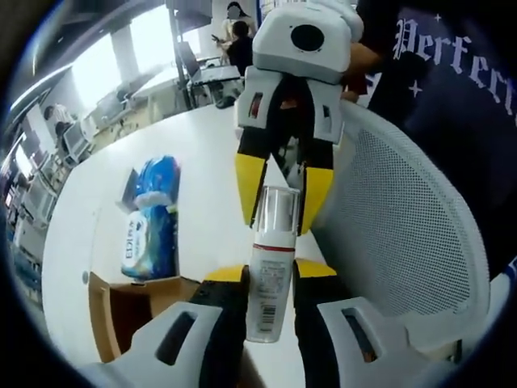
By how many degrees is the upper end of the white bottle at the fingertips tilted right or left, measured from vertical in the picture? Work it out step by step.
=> Ends: upper (281, 187); lower (260, 343)
Result: right by 8°
